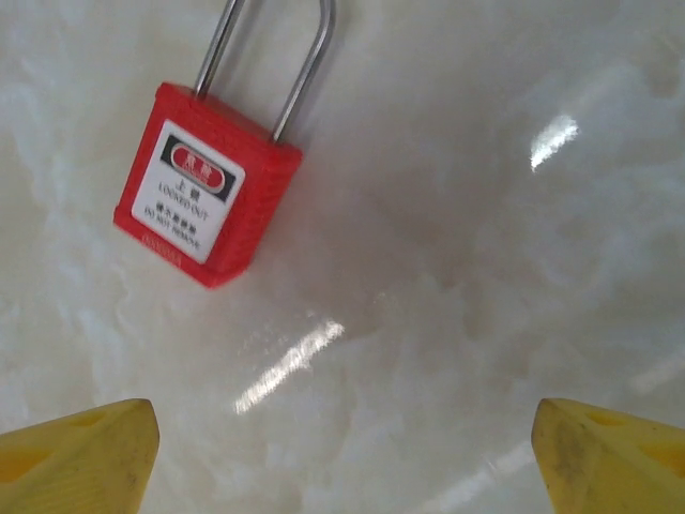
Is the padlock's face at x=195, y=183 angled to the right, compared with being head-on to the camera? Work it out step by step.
Normal (right, down, forward): [-0.25, 0.25, -0.94]
Result: no

